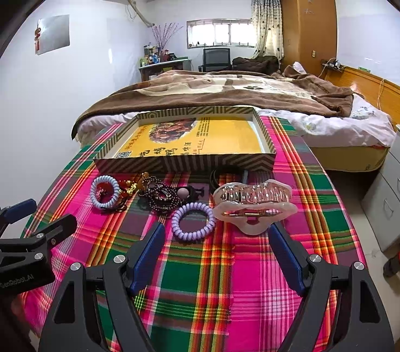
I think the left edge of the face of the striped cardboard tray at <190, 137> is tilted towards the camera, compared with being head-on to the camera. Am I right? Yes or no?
no

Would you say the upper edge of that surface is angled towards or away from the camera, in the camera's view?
away

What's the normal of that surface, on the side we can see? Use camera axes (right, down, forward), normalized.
[-0.09, -0.75, -0.66]

